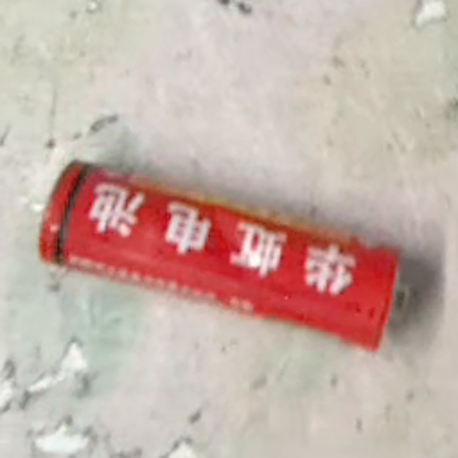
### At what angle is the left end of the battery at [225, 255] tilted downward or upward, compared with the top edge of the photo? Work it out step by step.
Ends: left [46, 205]; right [398, 303]
Result: upward by 16 deg

